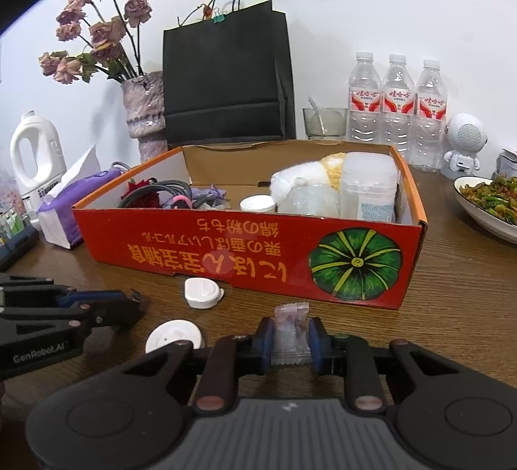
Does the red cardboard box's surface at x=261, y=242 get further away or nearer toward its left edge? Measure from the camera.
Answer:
Further away
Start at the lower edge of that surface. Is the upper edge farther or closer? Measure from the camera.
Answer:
Closer
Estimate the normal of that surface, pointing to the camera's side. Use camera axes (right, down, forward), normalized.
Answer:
(-0.34, 0.54, -0.77)
